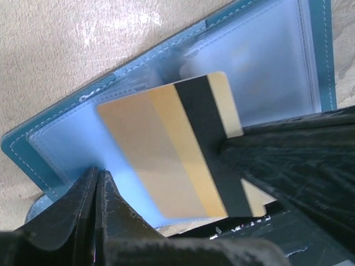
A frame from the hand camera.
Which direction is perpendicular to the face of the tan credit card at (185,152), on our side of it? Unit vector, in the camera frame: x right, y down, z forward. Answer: (-0.12, 0.65, -0.75)
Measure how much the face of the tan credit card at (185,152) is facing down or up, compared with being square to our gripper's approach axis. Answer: 7 degrees up
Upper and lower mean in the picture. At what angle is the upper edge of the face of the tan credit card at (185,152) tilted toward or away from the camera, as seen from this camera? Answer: 44 degrees toward
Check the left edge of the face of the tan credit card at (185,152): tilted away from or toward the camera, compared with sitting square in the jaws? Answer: Away
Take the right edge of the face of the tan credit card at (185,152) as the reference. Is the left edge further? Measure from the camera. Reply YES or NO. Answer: YES
